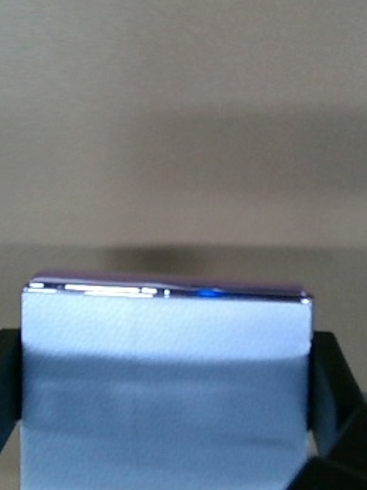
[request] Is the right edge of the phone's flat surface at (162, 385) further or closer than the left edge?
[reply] closer
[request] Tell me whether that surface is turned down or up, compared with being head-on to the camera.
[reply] down
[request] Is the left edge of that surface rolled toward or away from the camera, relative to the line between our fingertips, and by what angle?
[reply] away by 5 degrees
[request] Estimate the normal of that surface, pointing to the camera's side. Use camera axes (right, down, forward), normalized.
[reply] (-0.12, 0.18, -0.98)
